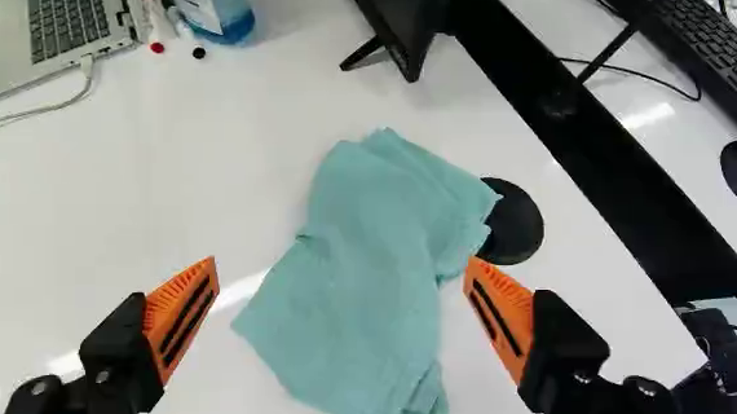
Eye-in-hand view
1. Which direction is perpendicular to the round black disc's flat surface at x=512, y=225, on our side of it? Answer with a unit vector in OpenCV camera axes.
(0.09, -0.33, -0.94)
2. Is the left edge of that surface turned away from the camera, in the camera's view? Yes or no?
no
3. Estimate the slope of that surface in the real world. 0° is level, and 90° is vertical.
1 degree
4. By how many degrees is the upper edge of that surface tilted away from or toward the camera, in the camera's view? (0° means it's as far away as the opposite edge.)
away from the camera by 19 degrees
